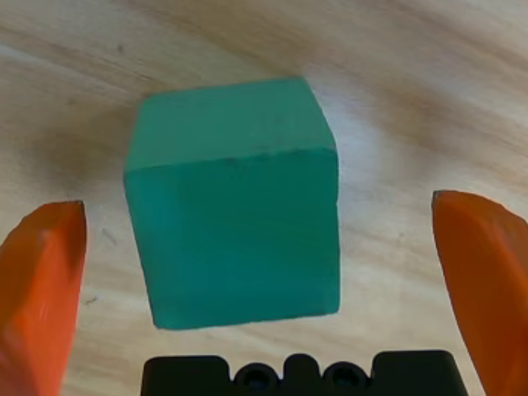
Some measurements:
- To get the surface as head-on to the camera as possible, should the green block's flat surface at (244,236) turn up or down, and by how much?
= turn it up by 32 deg
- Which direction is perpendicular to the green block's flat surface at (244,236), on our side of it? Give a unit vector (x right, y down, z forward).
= x=0.09, y=0.47, z=-0.88
